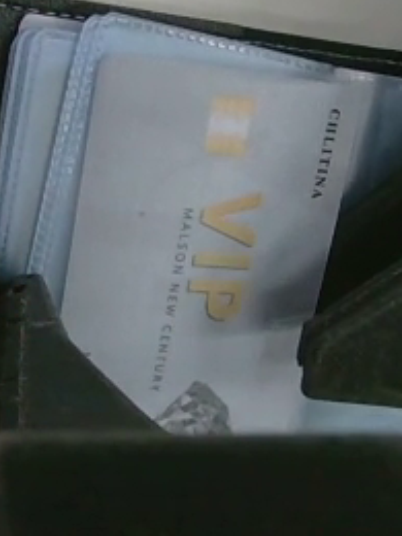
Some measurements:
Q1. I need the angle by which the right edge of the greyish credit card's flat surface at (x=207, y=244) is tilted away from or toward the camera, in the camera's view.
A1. 25 degrees away from the camera

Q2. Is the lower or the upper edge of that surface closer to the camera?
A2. The upper edge

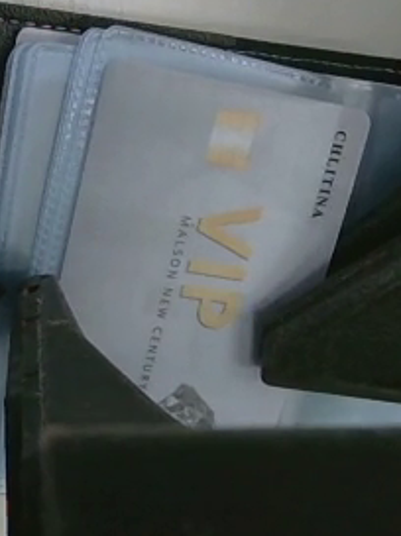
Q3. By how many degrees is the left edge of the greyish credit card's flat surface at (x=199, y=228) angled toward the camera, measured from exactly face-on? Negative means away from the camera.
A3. 18

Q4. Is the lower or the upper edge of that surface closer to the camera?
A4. The upper edge

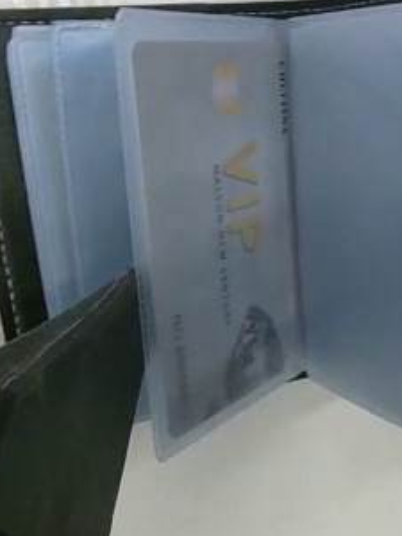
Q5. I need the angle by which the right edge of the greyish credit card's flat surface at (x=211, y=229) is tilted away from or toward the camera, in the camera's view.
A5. 41 degrees away from the camera

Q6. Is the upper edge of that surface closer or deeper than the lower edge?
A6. Closer

